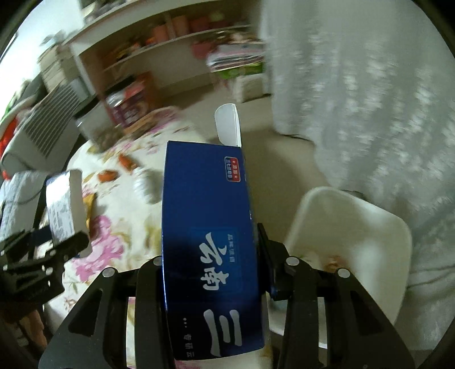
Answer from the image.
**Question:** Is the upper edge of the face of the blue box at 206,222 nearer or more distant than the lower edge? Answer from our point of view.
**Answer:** More distant.

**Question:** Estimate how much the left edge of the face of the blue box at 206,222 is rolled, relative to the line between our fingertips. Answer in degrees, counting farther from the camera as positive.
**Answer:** -13

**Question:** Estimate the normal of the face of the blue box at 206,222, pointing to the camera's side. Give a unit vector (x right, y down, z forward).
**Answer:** x=0.22, y=-0.48, z=-0.85

